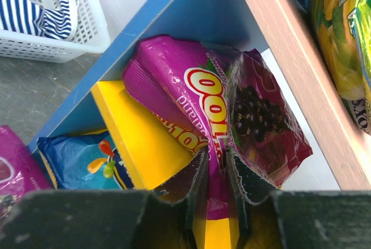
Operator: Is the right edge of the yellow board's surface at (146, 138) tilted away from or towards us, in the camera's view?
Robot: away
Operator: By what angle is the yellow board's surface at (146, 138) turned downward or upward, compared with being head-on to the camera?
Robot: 23 degrees up
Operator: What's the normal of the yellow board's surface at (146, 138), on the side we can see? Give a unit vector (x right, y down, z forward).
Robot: (0.64, -0.38, -0.67)
